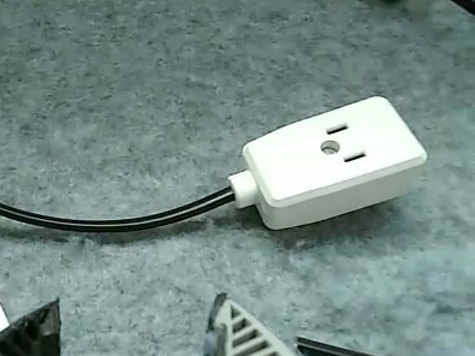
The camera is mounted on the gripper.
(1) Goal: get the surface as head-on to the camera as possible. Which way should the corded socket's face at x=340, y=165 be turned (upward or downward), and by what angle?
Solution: turn it down by 36 degrees
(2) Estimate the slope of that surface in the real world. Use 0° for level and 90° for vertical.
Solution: 10 degrees
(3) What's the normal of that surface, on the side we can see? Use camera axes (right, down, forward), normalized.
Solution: [-0.02, -0.57, -0.82]
